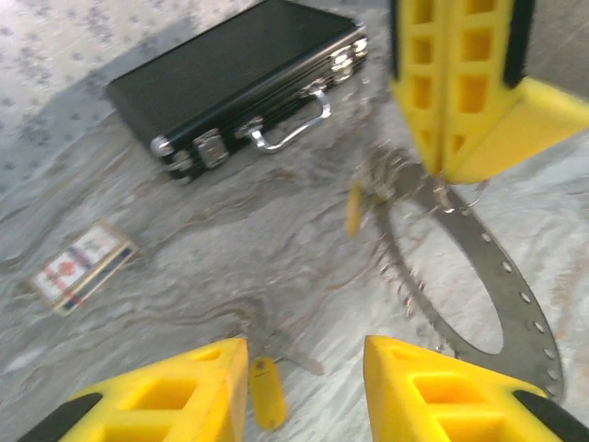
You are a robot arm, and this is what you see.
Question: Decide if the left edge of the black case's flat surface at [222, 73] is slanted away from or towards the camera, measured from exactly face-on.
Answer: away

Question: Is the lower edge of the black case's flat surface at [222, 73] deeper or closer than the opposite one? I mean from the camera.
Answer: closer

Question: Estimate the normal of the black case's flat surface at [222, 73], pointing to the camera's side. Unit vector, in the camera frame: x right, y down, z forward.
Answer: [-0.20, -0.61, -0.77]

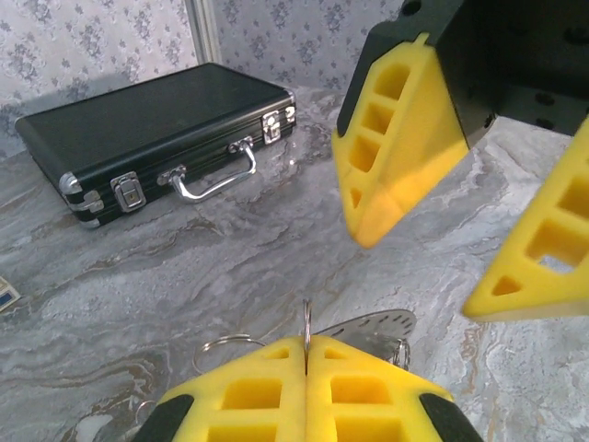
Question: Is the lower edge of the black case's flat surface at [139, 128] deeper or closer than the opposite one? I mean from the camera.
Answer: closer

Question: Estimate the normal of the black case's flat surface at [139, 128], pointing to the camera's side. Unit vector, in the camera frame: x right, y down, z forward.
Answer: [-0.03, -0.75, -0.66]

